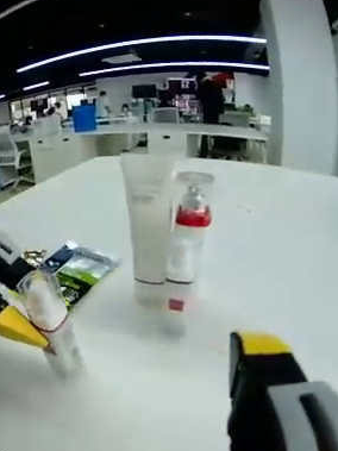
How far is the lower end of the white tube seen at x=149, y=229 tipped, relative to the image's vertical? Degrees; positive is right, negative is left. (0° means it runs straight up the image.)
1

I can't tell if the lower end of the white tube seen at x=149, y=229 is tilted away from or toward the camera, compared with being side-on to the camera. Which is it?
Away.

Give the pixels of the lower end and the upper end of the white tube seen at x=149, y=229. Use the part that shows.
x=149, y=306 and x=146, y=153

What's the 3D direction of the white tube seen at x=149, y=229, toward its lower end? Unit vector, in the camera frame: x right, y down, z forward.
[-0.01, 0.92, 0.38]

